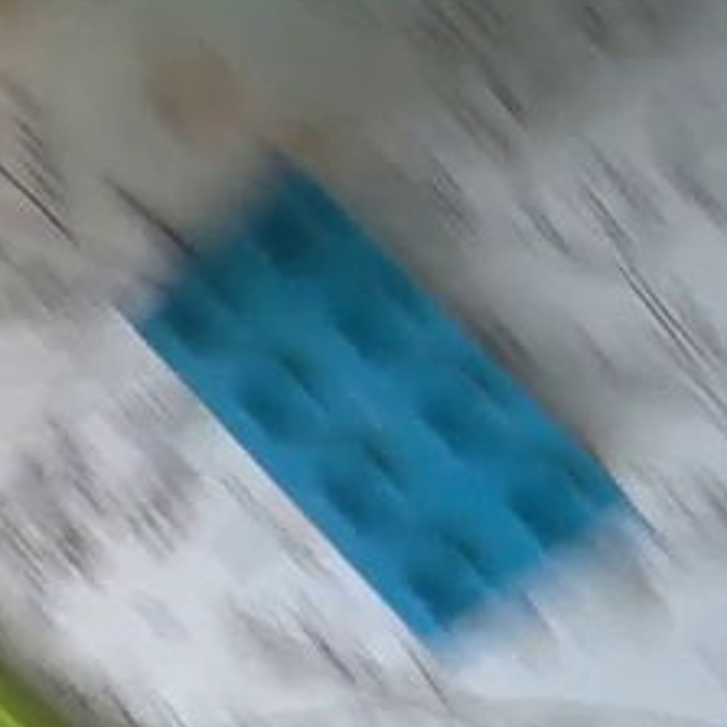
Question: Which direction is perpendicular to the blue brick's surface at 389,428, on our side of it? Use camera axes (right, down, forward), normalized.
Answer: (0.01, 0.08, -1.00)

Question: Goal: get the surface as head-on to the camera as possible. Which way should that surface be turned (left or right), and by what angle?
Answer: Turn it 1 deg left.

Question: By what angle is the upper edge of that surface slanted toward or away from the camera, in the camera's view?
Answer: 7 deg toward the camera.

